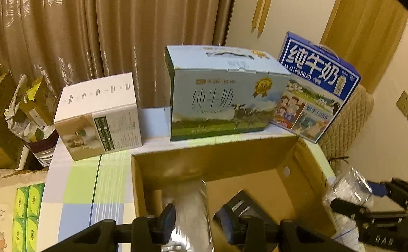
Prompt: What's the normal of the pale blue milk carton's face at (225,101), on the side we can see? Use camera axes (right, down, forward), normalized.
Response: (0.28, 0.69, -0.66)

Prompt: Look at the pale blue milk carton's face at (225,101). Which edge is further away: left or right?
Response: right

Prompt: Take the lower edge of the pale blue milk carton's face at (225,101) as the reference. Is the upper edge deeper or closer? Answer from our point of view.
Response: closer

